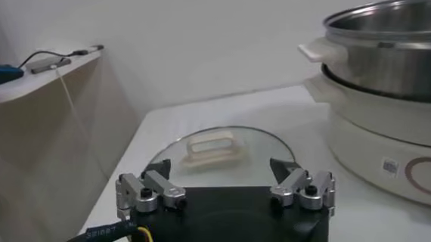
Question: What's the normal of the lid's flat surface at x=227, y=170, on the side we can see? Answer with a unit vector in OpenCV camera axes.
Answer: x=-0.17, y=-0.86, z=-0.48

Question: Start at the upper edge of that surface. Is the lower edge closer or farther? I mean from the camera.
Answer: Closer

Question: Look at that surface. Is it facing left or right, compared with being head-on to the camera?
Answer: Left

